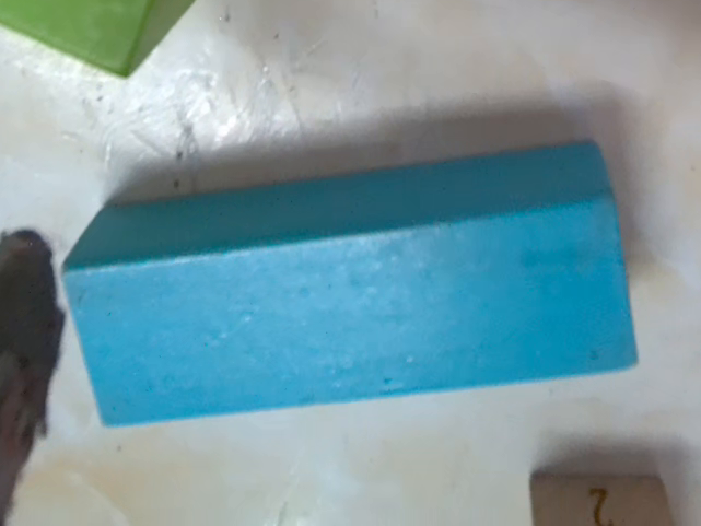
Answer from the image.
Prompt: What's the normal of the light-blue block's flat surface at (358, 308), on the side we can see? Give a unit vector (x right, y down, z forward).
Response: (-0.14, 0.61, -0.78)

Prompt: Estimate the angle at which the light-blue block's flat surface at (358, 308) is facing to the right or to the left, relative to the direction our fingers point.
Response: 4 deg left

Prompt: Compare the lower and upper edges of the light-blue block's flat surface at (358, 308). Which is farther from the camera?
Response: Lower

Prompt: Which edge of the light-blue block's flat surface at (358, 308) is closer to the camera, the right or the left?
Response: Right

